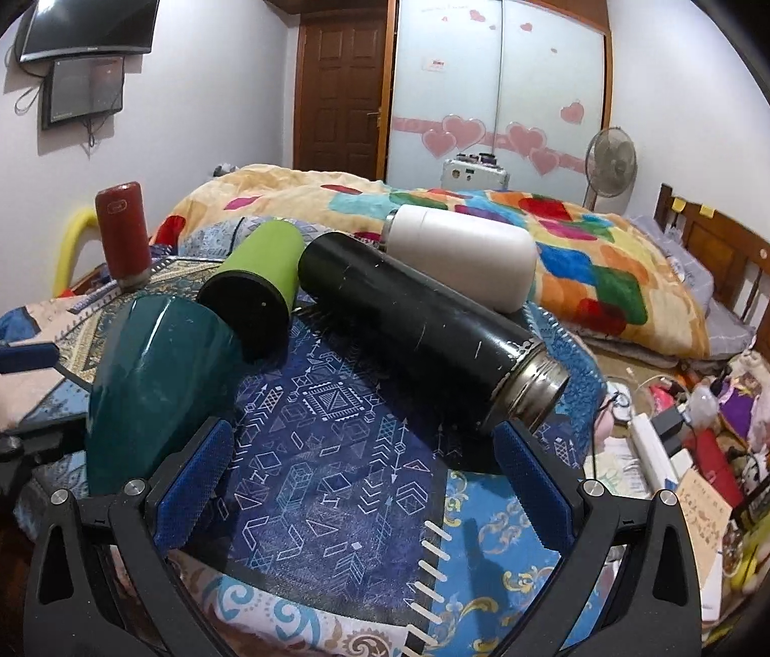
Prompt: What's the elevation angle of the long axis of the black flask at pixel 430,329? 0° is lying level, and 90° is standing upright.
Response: 1°

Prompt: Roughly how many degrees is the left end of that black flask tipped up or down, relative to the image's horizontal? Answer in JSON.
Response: {"direction": "up", "degrees": 34}

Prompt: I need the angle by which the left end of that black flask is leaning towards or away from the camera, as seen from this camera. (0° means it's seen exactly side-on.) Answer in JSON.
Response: {"direction": "away", "degrees": 40}

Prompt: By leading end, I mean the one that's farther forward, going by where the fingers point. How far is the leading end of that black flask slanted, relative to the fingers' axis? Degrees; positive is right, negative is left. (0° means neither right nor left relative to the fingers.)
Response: -38

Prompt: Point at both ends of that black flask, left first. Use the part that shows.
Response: 304,250 and 550,414

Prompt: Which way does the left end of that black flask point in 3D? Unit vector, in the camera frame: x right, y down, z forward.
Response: [-0.63, -0.47, 0.62]

